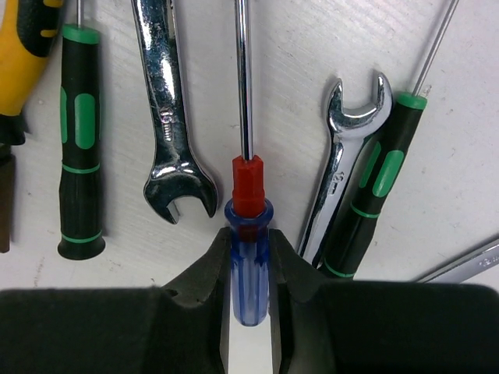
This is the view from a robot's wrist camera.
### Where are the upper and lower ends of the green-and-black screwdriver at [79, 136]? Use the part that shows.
[81, 0] and [79, 259]

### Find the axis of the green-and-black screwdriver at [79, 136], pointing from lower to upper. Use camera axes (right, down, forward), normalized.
x=0.27, y=-0.84, z=-0.46

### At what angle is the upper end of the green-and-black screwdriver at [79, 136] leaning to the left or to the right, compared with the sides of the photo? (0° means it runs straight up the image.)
0°.

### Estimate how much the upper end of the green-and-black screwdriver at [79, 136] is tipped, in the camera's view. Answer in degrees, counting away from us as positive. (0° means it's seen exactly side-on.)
-28

